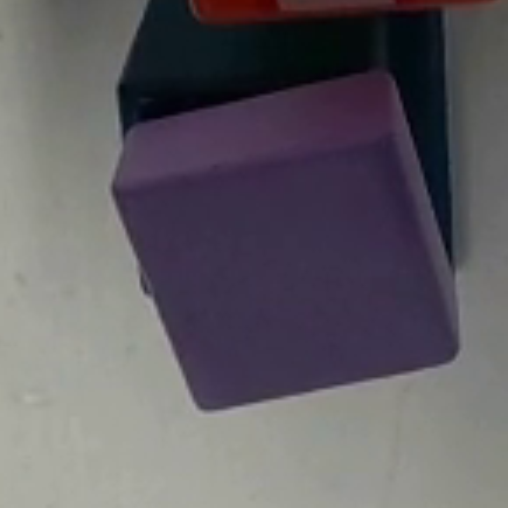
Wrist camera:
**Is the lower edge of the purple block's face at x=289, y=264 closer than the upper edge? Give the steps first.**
Normal (right, down, forward): x=-0.06, y=0.57, z=-0.82
Result: no

